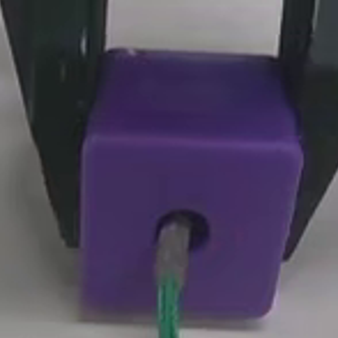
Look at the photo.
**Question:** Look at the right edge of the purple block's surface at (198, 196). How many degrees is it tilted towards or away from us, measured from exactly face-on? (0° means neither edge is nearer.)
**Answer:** Away by 1 deg.

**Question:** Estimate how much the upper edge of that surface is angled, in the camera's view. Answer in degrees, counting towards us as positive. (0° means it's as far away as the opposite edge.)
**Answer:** 28

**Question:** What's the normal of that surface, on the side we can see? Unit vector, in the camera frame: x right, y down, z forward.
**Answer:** (-0.01, 0.44, -0.90)

